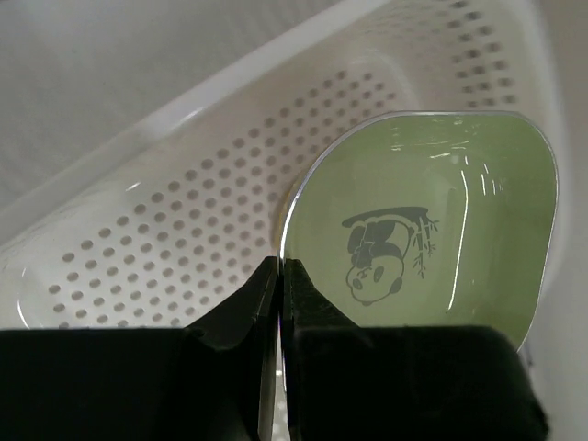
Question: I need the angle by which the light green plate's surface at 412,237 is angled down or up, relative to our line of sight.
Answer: 13° down

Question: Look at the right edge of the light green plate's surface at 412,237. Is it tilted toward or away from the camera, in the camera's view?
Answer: away from the camera

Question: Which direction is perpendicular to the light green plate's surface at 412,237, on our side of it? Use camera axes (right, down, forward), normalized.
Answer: (0.13, 0.16, -0.98)

